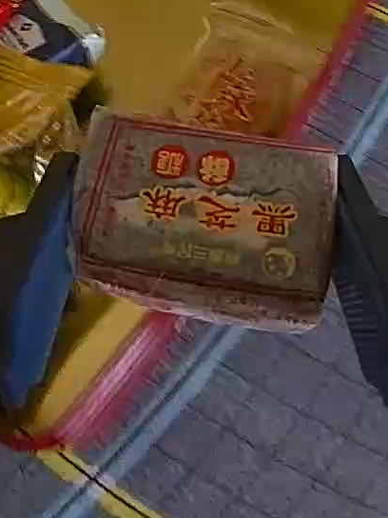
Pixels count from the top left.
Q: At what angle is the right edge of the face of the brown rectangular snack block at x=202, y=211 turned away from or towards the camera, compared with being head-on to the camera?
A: 3 deg towards.
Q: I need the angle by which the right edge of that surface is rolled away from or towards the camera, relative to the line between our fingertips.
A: 4 deg towards.
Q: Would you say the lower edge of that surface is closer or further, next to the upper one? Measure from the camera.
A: Closer.
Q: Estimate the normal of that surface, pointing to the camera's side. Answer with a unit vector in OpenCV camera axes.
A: x=-0.07, y=-0.20, z=-0.98
